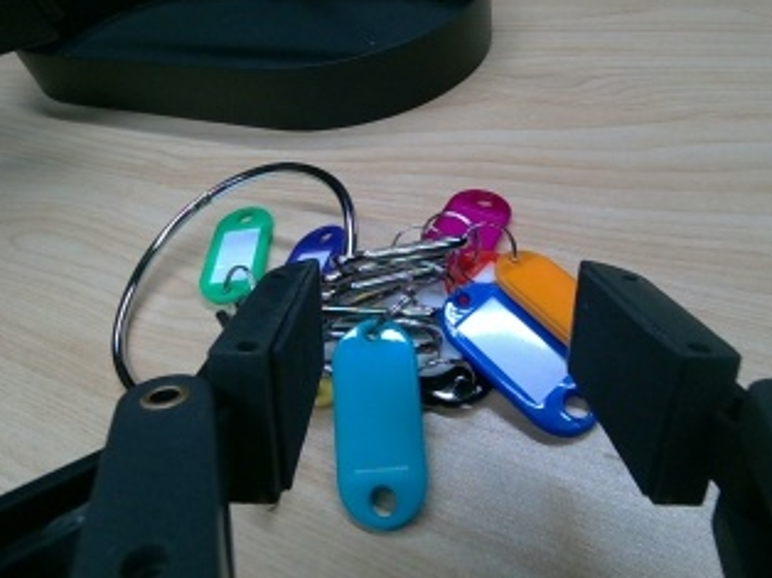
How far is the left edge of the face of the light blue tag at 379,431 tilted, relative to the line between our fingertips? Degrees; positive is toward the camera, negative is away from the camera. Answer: -12
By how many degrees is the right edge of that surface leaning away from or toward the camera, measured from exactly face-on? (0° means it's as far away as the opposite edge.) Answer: 14° toward
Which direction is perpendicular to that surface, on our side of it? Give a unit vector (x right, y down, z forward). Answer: [-0.23, -0.25, -0.94]
